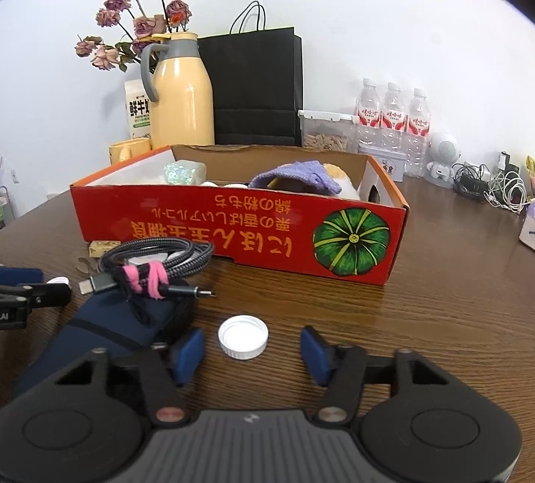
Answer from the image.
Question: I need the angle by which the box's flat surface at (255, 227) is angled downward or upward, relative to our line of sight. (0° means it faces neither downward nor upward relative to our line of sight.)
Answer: Down by 28 degrees

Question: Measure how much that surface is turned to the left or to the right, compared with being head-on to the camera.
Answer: Left by 17 degrees

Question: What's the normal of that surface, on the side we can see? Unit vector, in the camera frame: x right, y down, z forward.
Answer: x=-0.22, y=0.50, z=-0.84

